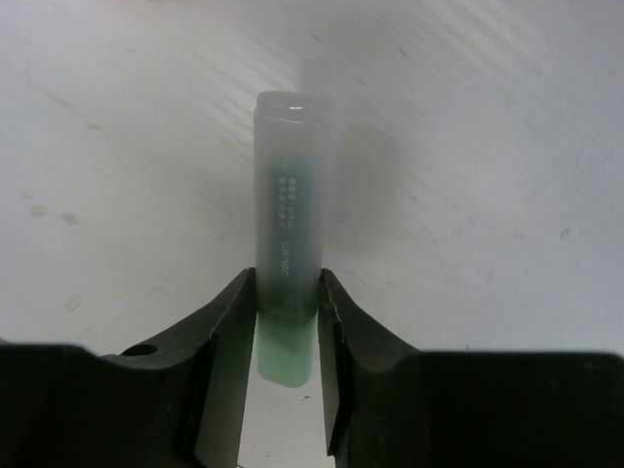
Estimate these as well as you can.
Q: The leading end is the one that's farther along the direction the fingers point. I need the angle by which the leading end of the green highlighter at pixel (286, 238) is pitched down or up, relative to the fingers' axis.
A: 63 deg up
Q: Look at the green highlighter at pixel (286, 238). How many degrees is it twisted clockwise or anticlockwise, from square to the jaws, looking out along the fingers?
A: 2 deg clockwise
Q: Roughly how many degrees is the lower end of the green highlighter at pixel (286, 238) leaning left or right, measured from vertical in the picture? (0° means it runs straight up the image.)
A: 1 deg left
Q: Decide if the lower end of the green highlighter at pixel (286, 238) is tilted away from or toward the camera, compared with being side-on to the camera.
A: away from the camera
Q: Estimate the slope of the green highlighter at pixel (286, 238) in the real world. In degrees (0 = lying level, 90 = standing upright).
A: 6 deg
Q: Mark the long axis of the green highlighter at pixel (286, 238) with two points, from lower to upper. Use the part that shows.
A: (282, 386) and (290, 92)
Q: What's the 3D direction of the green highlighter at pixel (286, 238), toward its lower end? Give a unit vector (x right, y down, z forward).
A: x=-0.05, y=0.92, z=0.39
